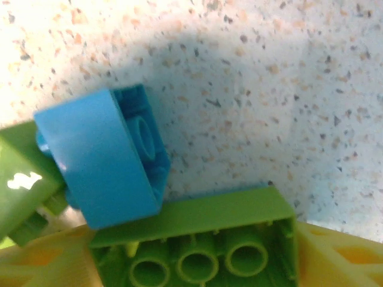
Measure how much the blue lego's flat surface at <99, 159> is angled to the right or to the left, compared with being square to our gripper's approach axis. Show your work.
Normal (right, down, forward): [0.02, 0.27, -0.96]
Fingers: [0.01, -0.43, 0.90]
Result: 2° right
